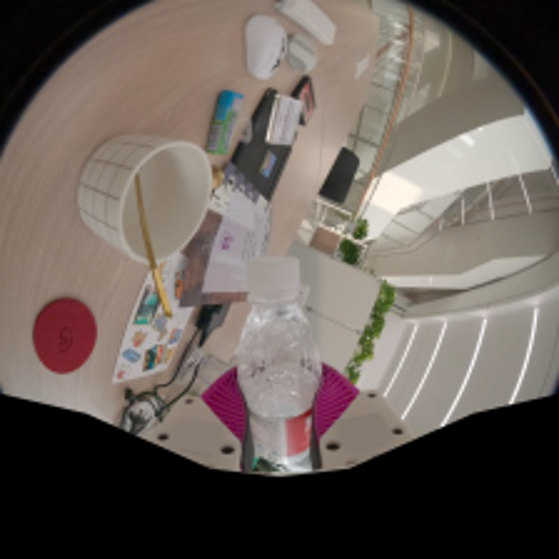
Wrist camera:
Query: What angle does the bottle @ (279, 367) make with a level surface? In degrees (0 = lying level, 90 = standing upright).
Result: 26°
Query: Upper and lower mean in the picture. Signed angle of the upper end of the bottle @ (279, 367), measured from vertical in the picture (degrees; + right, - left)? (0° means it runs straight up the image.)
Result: -3
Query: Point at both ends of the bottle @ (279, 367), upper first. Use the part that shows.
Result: (274, 257) and (285, 471)
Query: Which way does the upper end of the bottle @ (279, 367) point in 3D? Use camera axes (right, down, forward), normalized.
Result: (-0.04, -1.00, -0.02)
